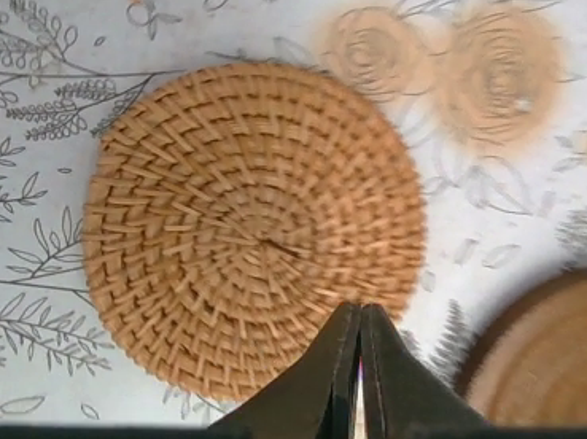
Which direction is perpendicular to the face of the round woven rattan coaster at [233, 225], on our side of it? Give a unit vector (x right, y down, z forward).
[0.15, 0.18, -0.97]
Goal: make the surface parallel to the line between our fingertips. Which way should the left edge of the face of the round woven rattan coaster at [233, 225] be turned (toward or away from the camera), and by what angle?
Turn it away from the camera by 15°
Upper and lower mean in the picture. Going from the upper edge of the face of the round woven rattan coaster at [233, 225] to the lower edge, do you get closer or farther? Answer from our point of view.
Farther
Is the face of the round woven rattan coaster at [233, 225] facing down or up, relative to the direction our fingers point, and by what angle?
Up by 38°
